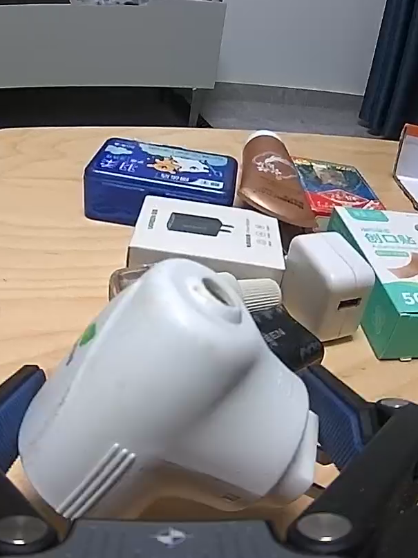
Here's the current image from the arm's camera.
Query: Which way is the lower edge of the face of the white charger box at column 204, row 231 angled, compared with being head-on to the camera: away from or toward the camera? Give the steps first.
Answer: Normal (right, down, forward): x=0.13, y=-0.81, z=-0.57
Result: Toward.
